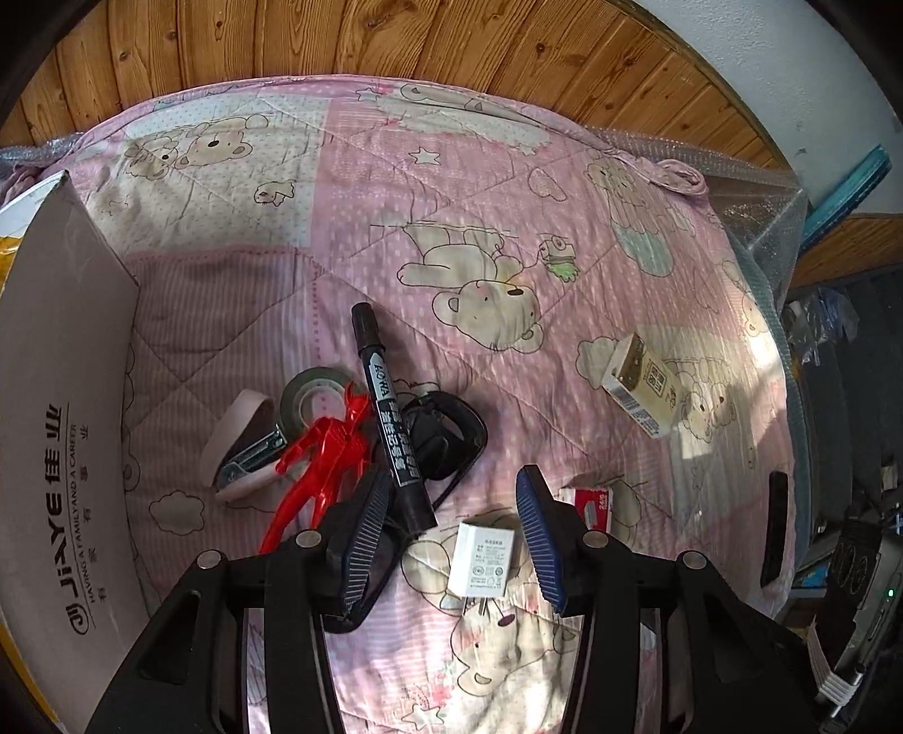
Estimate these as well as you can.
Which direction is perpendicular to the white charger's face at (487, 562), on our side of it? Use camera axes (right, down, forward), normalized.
(0.31, -0.32, -0.90)
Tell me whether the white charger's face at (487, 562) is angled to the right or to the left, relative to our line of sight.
right
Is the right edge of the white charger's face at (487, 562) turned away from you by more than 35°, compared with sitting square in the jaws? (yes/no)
no
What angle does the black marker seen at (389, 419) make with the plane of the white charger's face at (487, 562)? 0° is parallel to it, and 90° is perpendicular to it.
13°
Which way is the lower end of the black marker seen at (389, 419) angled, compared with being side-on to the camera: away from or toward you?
toward
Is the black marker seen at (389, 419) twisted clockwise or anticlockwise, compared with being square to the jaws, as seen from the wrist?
anticlockwise
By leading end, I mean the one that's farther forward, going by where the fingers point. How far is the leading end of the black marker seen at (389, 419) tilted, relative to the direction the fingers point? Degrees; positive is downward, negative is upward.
-49
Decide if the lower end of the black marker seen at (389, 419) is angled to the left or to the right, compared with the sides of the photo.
right
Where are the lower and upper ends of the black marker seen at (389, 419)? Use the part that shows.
(424, 534) and (359, 302)
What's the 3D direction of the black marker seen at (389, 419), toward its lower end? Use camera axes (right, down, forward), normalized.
(0.32, 0.84, -0.44)
